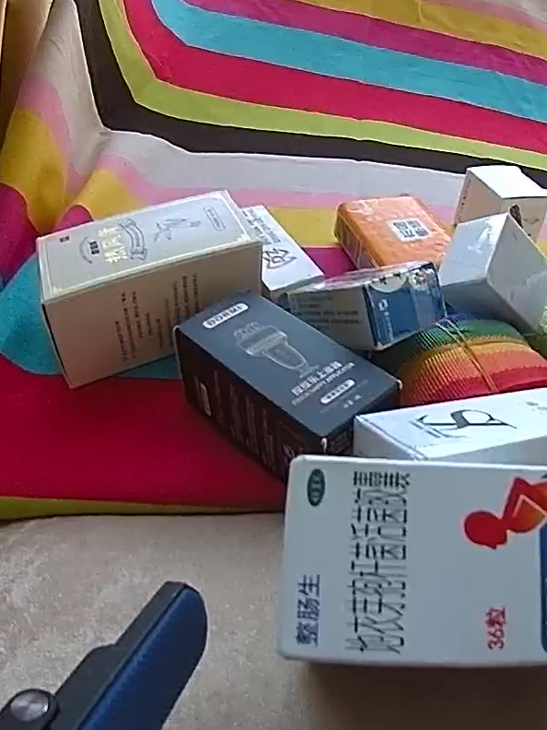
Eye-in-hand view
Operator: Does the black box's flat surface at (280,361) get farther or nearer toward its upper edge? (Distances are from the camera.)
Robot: Farther
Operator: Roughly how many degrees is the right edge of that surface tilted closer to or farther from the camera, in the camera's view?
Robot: Closer by 7 degrees
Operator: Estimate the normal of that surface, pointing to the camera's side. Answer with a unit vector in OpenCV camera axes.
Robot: [-0.09, -0.75, -0.65]
